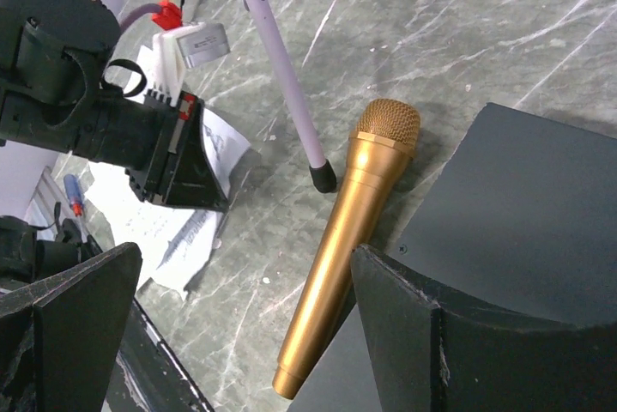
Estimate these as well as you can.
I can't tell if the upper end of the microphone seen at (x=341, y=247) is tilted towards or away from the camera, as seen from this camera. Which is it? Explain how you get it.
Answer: Ends: upper (x=399, y=101); lower (x=282, y=396)
Axis, lower to upper (right, down, forward): (0.35, -0.93, -0.08)
Result: towards
